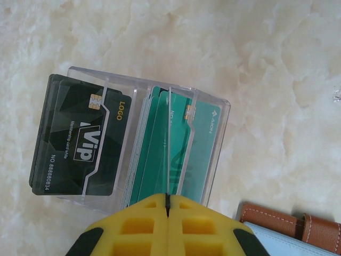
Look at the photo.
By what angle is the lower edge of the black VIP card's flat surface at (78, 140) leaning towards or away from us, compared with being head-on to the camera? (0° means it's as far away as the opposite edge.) 10 deg away from us
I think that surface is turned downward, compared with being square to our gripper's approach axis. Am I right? No
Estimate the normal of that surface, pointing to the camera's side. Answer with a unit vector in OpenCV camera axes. [0.42, 0.12, -0.90]
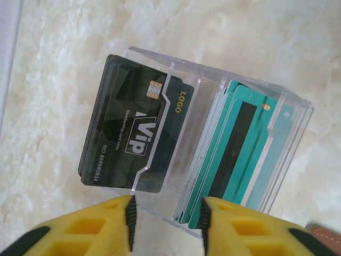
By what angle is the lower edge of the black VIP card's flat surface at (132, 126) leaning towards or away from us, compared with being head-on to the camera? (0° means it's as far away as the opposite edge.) 13 deg away from us
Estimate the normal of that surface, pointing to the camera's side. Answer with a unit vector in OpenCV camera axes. [0.29, 0.24, -0.93]
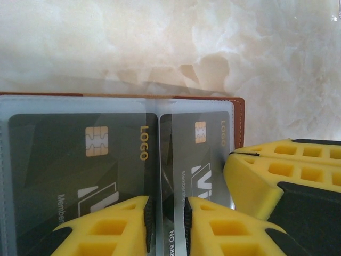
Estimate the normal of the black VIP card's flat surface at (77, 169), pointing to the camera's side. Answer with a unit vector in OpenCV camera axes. [0.60, 0.06, -0.80]
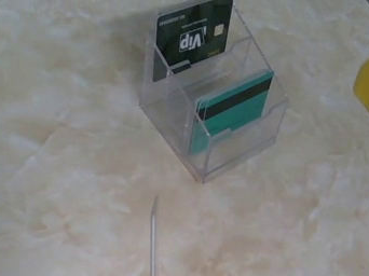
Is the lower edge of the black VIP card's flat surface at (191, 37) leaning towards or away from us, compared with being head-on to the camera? Away from us
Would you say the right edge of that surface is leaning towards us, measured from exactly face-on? No
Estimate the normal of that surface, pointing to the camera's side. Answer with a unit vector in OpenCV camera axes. [0.68, 0.46, -0.57]
